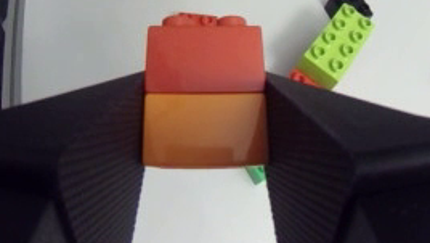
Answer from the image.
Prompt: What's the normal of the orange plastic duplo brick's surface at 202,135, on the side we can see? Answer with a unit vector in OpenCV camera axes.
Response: x=0.07, y=-0.13, z=-0.99

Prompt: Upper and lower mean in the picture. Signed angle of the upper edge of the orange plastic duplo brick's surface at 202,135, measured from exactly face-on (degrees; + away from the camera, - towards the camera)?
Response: 5

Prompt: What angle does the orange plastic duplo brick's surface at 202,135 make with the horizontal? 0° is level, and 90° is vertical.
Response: 11 deg

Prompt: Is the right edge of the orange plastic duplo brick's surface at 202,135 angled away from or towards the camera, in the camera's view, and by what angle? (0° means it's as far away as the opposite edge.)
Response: away from the camera by 2 deg

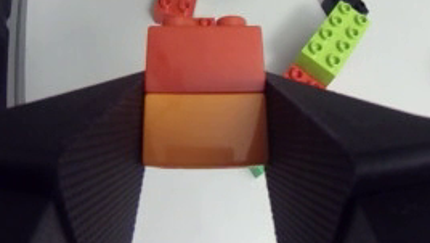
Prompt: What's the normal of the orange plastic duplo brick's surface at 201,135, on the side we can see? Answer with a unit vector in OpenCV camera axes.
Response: x=0.03, y=0.29, z=-0.96

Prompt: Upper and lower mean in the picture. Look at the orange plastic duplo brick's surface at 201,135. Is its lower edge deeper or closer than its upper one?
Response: deeper

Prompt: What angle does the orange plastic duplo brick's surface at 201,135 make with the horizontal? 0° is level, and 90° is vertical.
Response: 36 deg

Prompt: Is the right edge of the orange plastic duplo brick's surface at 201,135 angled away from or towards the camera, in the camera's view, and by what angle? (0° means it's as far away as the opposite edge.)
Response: 0 deg

